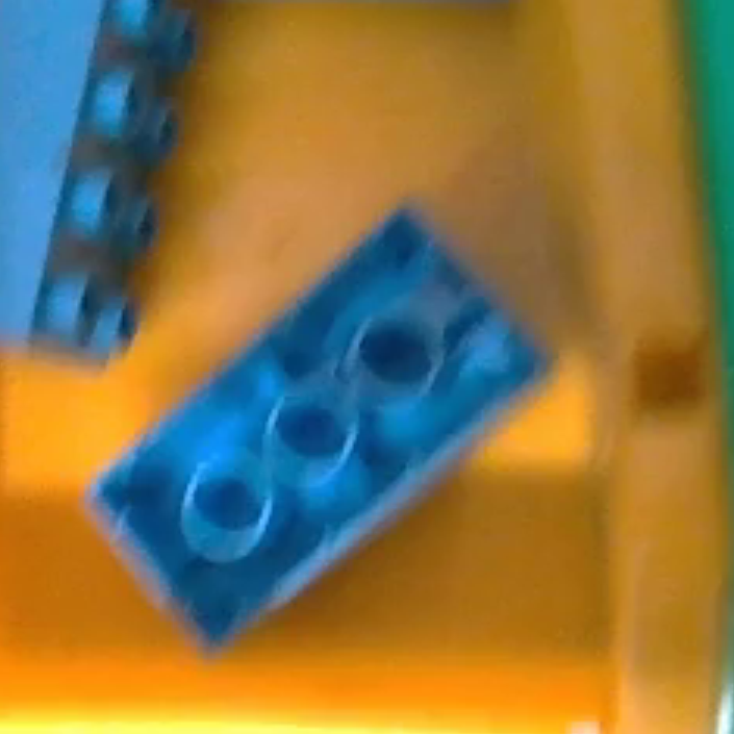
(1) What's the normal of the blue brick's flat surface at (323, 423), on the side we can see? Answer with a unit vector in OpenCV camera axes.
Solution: [-0.23, -0.15, -0.96]
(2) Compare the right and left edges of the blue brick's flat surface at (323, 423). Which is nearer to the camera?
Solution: right
